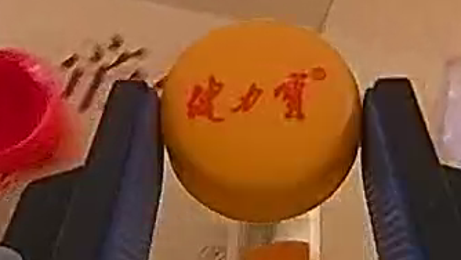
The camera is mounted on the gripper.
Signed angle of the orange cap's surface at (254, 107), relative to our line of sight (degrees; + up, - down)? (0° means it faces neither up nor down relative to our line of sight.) 22
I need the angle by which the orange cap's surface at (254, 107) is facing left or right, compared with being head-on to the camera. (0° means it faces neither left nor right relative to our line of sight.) 4 deg left
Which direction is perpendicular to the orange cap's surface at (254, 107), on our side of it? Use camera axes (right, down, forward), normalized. x=-0.09, y=-0.35, z=-0.93
